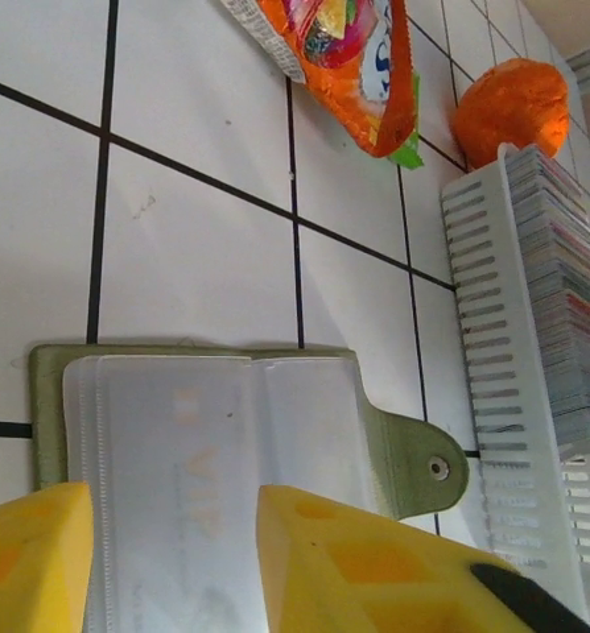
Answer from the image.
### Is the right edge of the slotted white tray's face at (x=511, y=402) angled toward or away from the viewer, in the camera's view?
toward

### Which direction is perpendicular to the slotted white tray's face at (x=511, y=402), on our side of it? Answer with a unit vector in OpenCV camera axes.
x=-0.82, y=-0.08, z=-0.57

